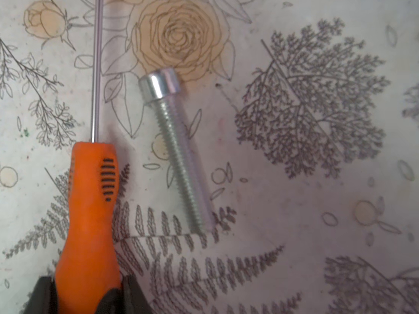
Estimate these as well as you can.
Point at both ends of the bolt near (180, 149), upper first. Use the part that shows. (155, 70) and (207, 232)
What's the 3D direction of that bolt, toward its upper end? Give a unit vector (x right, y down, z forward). [-0.29, -0.95, -0.09]
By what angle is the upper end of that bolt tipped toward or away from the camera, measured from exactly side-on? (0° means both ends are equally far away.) Toward the camera by 2°
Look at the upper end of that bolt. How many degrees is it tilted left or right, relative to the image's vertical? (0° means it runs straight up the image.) Left by 18°
